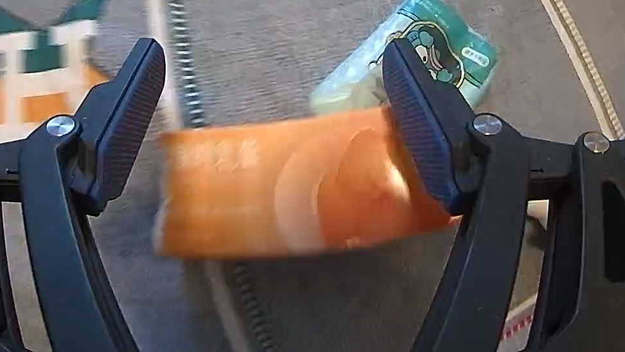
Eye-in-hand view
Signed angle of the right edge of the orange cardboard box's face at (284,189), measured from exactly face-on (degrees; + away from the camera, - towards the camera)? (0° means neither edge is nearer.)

-7

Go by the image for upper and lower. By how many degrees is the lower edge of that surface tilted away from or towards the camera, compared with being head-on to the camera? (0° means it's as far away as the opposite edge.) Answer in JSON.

{"direction": "away", "degrees": 2}

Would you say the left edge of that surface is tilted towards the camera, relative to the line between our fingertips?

no

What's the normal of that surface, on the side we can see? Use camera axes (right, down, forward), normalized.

x=-0.06, y=0.00, z=-1.00

